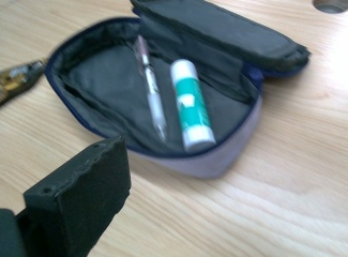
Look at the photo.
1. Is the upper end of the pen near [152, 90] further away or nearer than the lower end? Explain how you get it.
Ends: upper [138, 35]; lower [164, 140]
Axis, lower to upper (right, down, forward): x=-0.23, y=-0.81, z=0.54
Result: Further away.
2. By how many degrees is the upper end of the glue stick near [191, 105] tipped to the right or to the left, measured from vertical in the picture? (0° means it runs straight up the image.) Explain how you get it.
Ends: upper [179, 59]; lower [202, 149]
Result: To the left by 14°.
